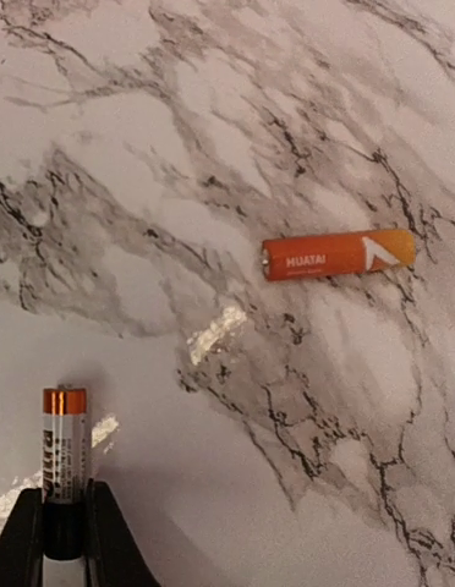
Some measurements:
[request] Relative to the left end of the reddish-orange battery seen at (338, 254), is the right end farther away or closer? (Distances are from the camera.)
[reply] Farther away
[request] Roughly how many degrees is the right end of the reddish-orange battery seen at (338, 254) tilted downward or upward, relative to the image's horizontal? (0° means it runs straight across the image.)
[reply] Upward by 6°
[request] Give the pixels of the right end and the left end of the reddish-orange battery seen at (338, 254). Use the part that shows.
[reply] (414, 246) and (262, 262)
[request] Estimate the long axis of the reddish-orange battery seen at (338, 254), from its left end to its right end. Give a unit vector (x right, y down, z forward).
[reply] x=0.98, y=-0.10, z=0.19
